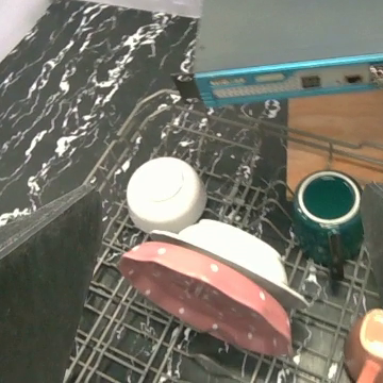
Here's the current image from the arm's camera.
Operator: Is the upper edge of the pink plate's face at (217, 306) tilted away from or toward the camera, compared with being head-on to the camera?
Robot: toward
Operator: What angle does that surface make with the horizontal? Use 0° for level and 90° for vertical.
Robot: 85 degrees
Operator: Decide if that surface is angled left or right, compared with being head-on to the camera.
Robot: left
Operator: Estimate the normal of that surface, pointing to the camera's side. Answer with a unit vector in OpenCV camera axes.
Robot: [-0.52, 0.75, -0.41]
